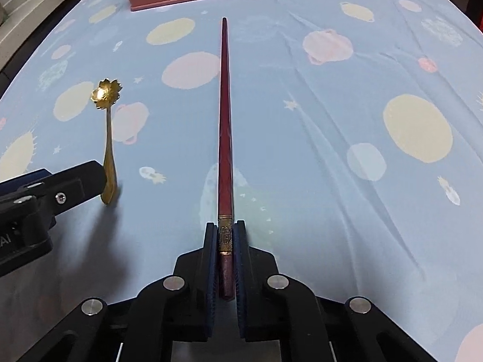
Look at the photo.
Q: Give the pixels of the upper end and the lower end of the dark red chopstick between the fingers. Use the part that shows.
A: 224,17 and 226,300
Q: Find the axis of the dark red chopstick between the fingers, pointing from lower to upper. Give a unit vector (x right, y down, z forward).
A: x=-0.04, y=-0.87, z=0.49
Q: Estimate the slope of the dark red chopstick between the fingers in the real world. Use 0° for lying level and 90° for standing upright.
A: 2 deg.
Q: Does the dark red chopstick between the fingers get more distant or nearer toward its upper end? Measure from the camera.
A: More distant.
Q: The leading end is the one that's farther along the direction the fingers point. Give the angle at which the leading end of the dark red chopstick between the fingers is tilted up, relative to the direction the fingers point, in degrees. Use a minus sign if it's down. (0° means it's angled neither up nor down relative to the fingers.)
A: 42
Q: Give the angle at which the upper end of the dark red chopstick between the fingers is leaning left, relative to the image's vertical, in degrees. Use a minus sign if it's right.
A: 0
